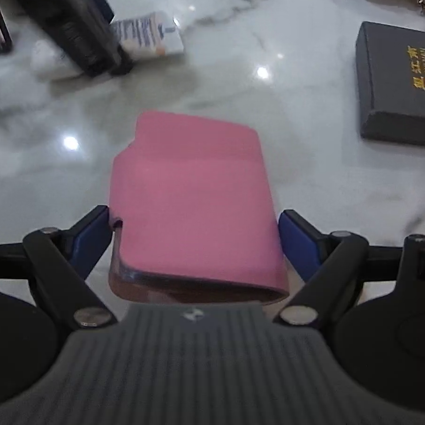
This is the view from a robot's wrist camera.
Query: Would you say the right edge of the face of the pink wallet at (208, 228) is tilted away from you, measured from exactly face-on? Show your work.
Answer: Normal (right, down, forward): (0.19, -0.36, -0.91)
Result: yes
